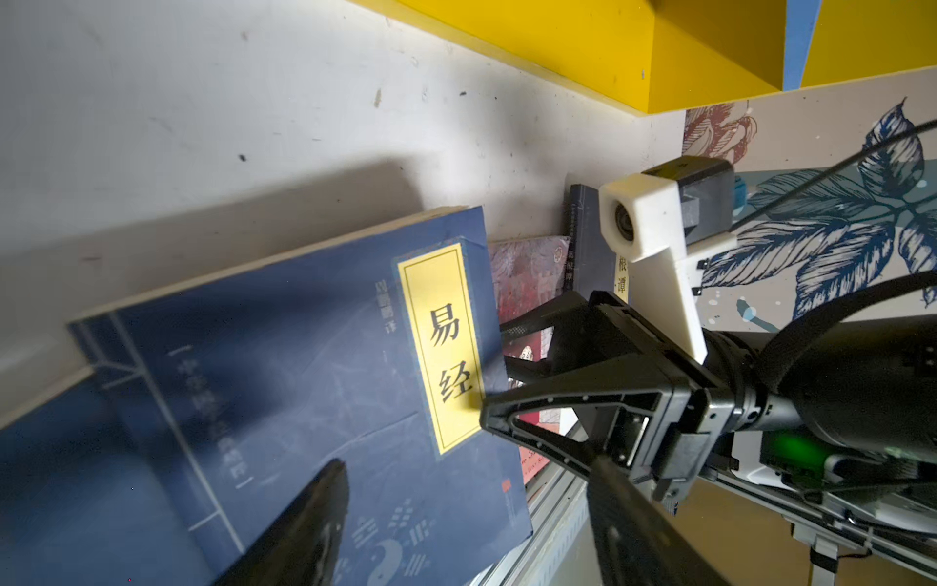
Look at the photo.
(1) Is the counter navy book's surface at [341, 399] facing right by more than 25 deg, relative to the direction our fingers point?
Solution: yep
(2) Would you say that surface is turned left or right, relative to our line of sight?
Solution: right
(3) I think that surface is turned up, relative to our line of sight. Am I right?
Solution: nope
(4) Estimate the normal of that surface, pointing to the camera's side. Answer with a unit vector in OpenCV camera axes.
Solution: x=0.59, y=0.19, z=-0.78
